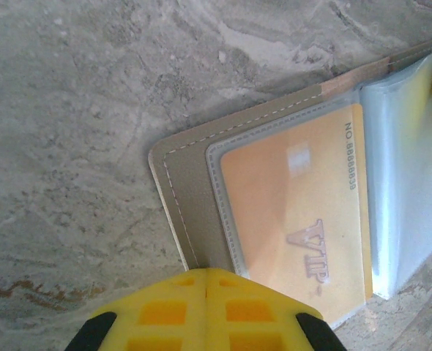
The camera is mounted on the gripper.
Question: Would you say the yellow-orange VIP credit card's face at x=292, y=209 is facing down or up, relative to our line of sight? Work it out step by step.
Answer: Normal (right, down, forward): [0.43, 0.19, -0.88]
Result: down

